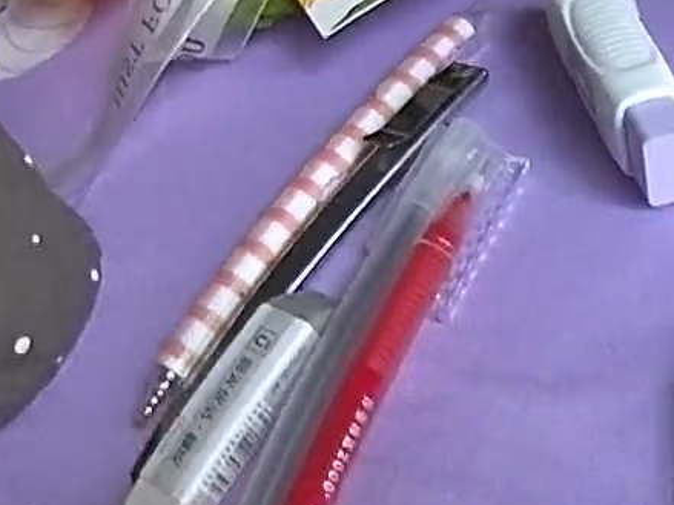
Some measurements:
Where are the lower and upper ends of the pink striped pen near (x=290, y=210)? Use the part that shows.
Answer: (x=137, y=423) and (x=467, y=17)
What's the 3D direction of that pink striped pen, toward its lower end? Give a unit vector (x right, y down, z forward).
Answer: x=-0.57, y=0.74, z=-0.35
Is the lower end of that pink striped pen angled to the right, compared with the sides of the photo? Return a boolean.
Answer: False
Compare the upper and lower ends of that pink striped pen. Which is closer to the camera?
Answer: The lower end
